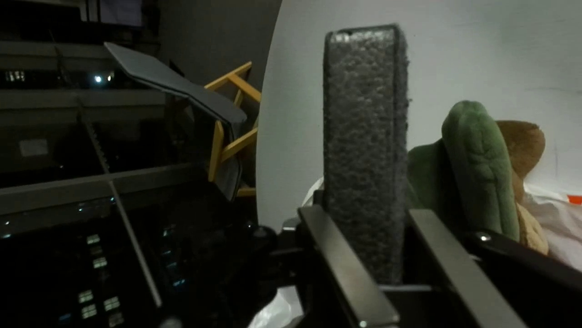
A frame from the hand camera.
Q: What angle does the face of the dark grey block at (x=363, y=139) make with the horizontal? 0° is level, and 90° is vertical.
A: 39 deg.
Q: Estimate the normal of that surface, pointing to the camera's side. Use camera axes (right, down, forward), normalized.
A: [-0.23, 0.03, -0.97]
